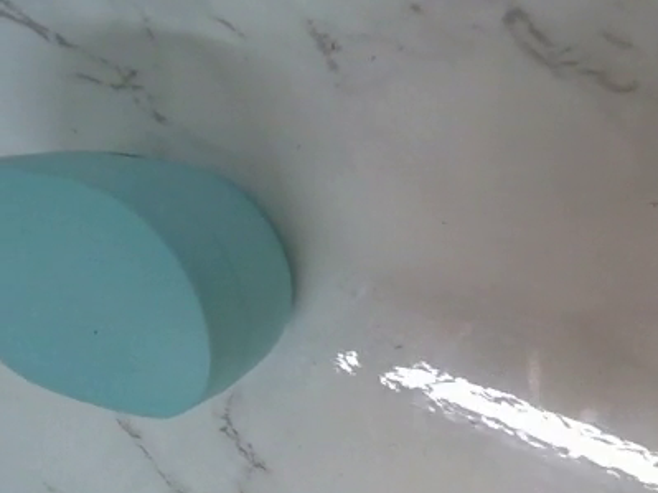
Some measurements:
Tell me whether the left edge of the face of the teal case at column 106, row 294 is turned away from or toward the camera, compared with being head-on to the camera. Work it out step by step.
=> Normal (right, down, forward): (-0.56, 0.30, -0.77)
Result: away
